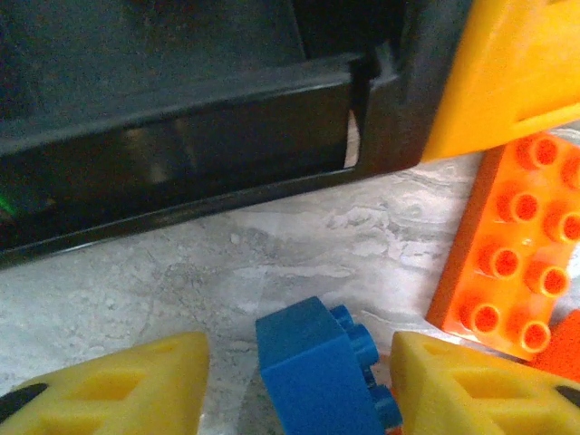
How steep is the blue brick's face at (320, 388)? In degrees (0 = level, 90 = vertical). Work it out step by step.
Normal (right, down, forward): [0.05, 0.02, -1.00]
Up: [0.13, 0.06, -0.99]
Result: 5°
